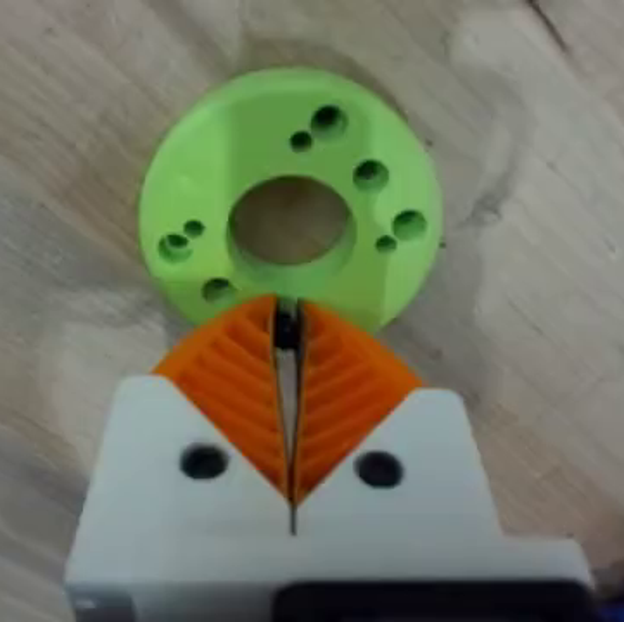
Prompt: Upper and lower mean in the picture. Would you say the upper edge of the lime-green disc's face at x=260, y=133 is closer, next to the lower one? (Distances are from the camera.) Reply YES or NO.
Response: YES

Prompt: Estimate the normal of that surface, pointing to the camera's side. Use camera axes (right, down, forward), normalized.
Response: (0.06, 0.52, -0.85)

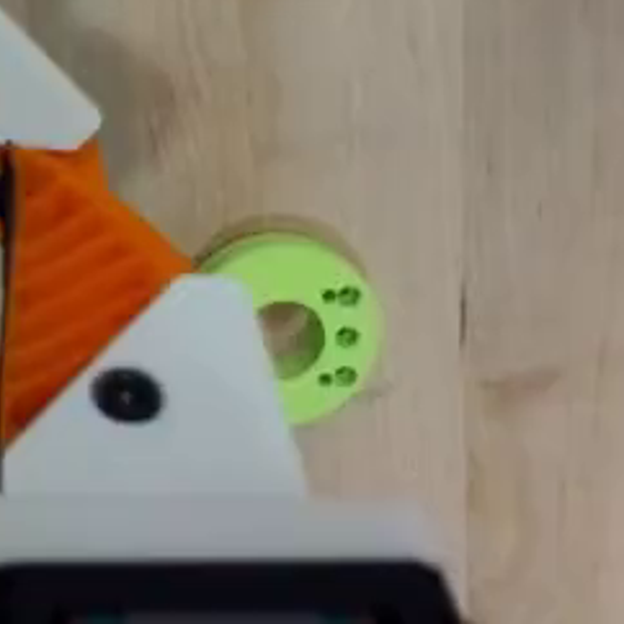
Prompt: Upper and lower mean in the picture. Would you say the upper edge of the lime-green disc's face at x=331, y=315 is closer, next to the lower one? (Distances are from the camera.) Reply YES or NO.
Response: YES

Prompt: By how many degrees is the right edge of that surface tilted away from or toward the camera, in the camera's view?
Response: away from the camera by 22 degrees

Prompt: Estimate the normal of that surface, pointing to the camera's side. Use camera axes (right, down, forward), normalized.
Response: (0.33, 0.39, -0.86)

